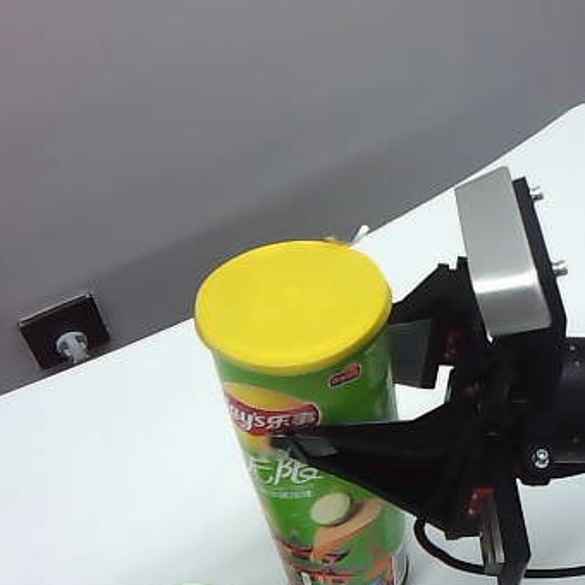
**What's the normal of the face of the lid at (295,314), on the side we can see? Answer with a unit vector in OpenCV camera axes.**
(-0.06, -0.73, -0.68)

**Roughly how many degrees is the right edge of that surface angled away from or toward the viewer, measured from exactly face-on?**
Toward by 5°

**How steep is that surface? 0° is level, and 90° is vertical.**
4°

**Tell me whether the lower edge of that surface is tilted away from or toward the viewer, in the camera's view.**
Toward

